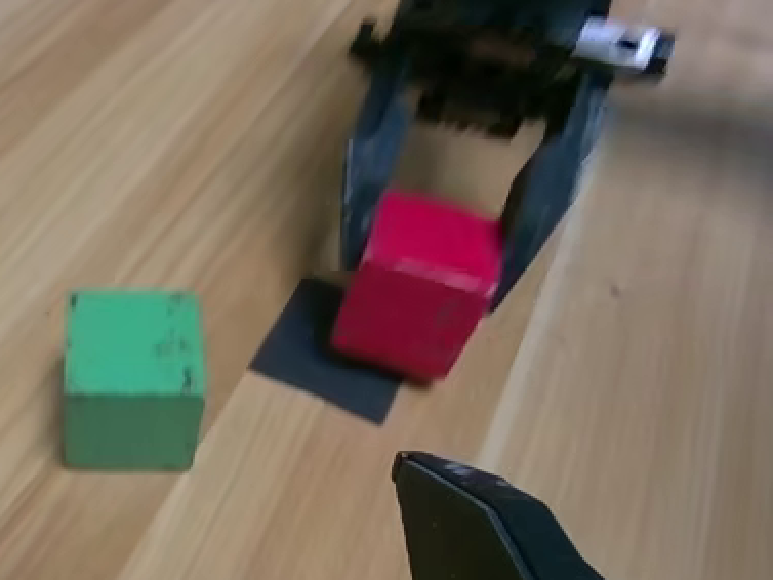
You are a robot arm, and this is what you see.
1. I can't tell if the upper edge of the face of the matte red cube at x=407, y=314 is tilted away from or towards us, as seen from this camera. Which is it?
Towards
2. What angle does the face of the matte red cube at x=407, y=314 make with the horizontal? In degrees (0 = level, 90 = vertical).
90 deg
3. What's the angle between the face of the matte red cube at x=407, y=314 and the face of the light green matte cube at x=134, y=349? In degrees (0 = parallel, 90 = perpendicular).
89 deg
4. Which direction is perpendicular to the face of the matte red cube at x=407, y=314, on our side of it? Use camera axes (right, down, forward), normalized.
(-0.20, 0.62, -0.76)
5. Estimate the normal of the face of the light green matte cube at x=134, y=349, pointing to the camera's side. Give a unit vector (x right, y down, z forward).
(0.26, -0.70, -0.66)
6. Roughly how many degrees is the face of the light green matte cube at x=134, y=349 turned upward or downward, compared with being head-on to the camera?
Up by 41 deg
